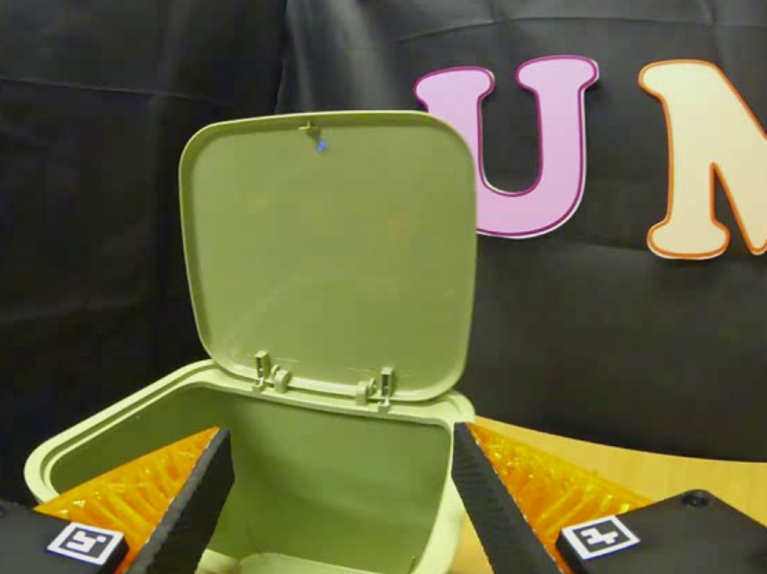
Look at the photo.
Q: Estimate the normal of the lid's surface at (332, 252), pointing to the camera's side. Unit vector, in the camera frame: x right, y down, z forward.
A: [-0.17, 0.29, -0.94]
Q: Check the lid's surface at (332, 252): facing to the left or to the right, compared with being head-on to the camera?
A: to the left
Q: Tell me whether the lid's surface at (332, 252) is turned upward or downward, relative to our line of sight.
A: downward
